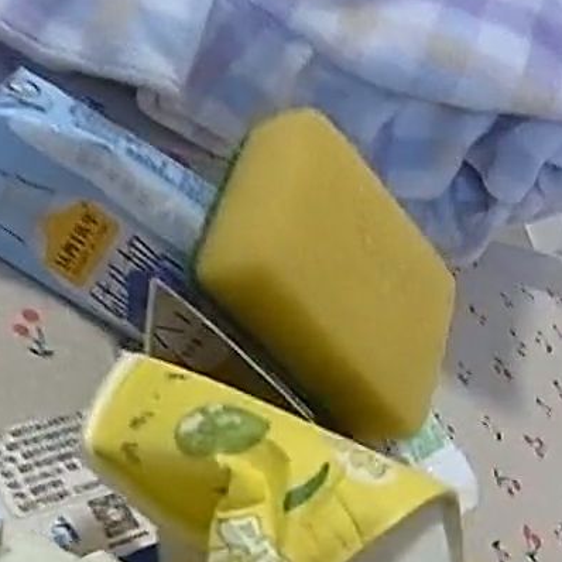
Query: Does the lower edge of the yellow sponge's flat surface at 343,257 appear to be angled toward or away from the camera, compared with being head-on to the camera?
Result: toward
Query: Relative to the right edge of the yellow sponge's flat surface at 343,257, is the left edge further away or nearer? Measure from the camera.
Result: nearer
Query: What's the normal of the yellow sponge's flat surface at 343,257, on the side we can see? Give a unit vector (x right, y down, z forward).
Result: [0.68, -0.34, -0.65]
